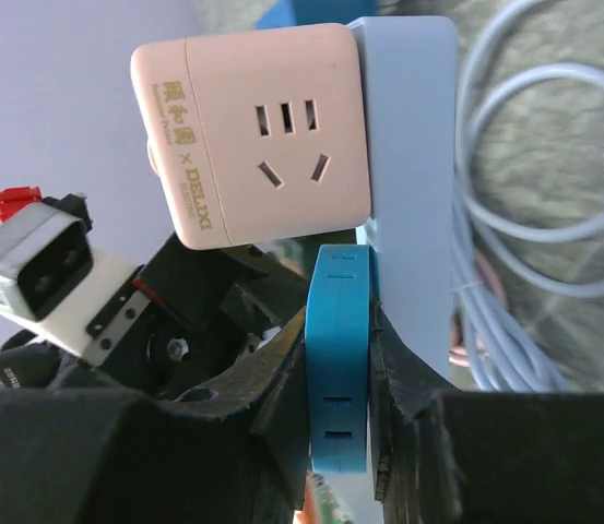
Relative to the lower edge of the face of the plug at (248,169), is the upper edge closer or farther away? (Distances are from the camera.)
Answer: closer
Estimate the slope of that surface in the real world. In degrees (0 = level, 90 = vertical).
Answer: 71 degrees
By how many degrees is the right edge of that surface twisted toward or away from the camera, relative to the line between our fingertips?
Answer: 15 degrees away
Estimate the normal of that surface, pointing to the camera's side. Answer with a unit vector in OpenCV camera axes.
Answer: x=0.13, y=0.42, z=-0.90
